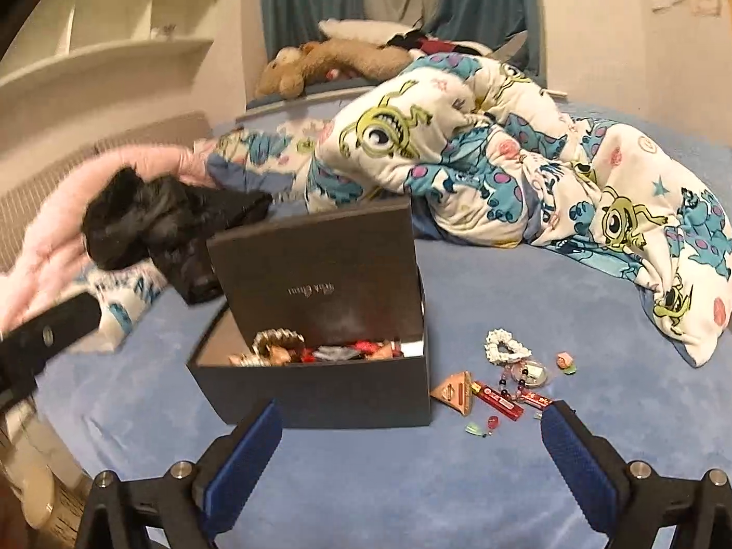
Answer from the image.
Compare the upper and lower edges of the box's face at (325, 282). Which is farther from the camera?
Lower
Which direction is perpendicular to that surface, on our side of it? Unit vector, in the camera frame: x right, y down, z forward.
x=-0.07, y=0.47, z=-0.88
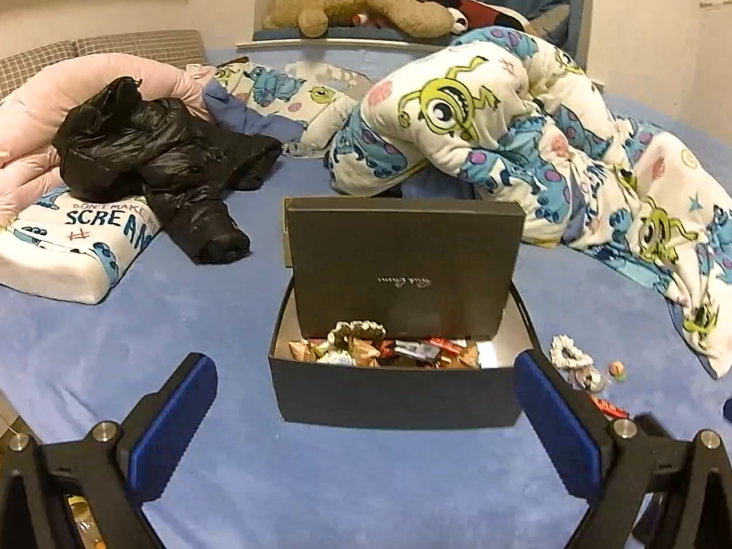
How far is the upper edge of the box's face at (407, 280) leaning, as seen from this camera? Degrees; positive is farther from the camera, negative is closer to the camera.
-34
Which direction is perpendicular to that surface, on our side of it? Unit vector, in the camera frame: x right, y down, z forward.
x=-0.02, y=0.55, z=-0.84
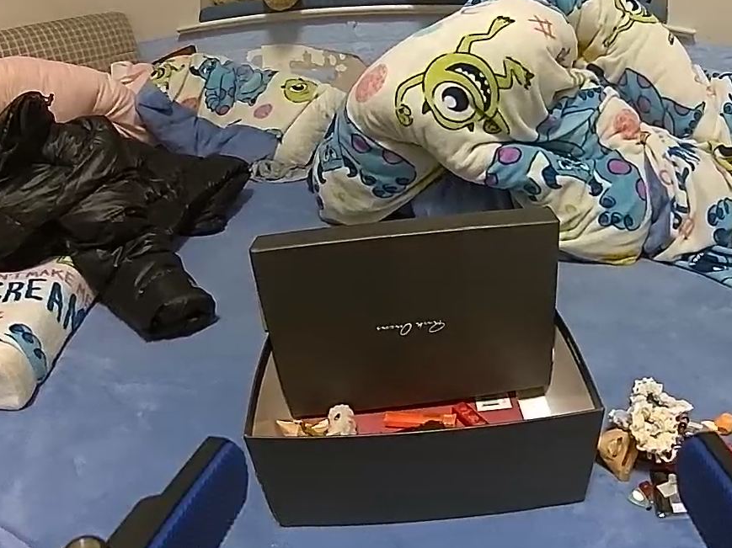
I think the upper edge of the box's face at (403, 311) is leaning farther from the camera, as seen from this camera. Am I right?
No
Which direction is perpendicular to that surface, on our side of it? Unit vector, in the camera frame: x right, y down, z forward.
x=-0.02, y=0.43, z=-0.90
